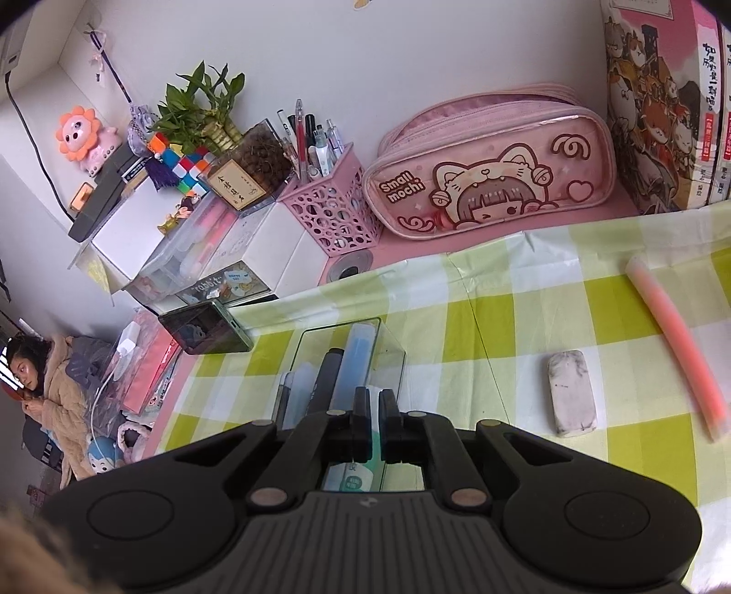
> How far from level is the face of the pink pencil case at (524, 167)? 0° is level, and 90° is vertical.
88°
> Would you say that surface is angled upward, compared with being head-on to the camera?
no
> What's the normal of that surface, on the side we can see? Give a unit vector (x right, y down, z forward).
[-0.17, 0.73, -0.67]
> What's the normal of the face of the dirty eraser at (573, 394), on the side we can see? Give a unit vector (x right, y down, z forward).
[-0.49, -0.63, -0.60]
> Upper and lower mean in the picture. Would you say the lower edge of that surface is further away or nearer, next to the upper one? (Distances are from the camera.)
nearer
